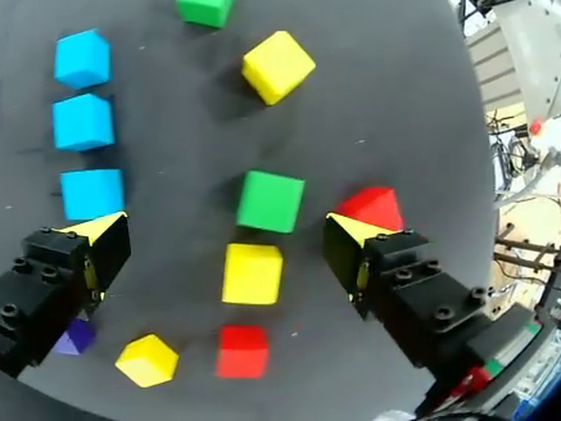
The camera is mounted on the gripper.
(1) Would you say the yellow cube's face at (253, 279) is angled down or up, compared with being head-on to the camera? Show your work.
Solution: Normal (right, down, forward): [0.17, 0.13, -0.98]
Result: down
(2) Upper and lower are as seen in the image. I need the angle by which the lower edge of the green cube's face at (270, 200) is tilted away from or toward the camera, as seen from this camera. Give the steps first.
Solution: Normal (right, down, forward): [0.17, 0.15, -0.97]
Result: 7° away from the camera
